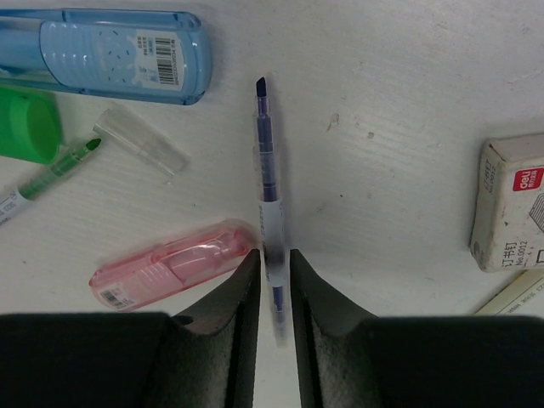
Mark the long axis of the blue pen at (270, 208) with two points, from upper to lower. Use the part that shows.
(259, 77) and (281, 337)
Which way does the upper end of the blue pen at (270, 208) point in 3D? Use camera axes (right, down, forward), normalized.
x=-0.07, y=-0.84, z=-0.53
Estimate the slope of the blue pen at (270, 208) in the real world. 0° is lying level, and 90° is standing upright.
1 degree.
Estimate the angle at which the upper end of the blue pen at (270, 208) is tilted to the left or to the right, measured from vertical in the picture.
5 degrees to the left.
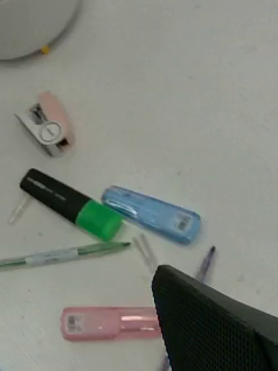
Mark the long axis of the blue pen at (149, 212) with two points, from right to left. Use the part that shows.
(198, 233) and (104, 192)
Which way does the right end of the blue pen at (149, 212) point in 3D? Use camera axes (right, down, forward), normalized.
x=0.85, y=0.36, z=-0.38
